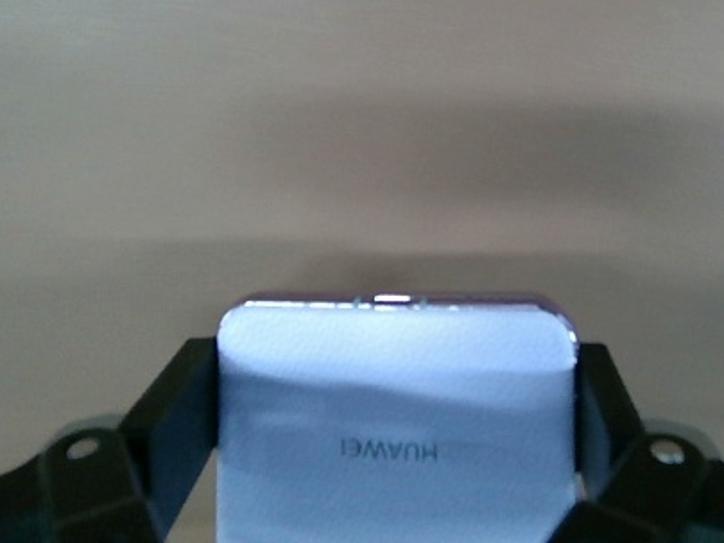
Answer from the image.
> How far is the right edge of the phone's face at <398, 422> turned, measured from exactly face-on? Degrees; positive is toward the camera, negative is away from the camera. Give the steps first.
Normal (right, down, forward): x=-0.14, y=0.15, z=-0.98
Result: 5
